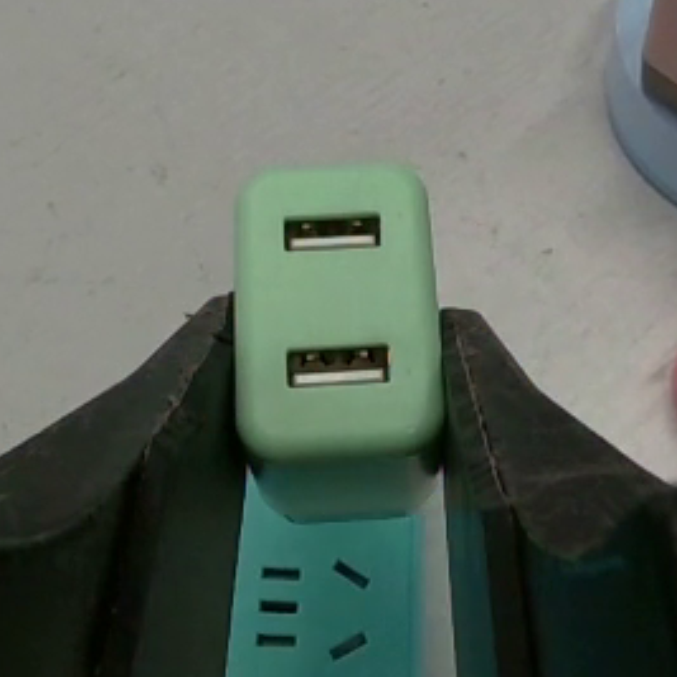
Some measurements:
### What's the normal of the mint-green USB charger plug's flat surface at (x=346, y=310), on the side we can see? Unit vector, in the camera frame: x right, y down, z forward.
x=-0.04, y=-0.34, z=-0.94

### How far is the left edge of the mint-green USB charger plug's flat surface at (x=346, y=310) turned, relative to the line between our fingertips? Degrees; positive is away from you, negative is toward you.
-1

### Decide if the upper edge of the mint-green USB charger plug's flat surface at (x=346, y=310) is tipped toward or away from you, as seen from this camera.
away

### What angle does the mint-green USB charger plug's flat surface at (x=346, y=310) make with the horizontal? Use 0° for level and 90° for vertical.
8°

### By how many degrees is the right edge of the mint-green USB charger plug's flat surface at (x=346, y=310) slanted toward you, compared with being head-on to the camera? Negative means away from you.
2

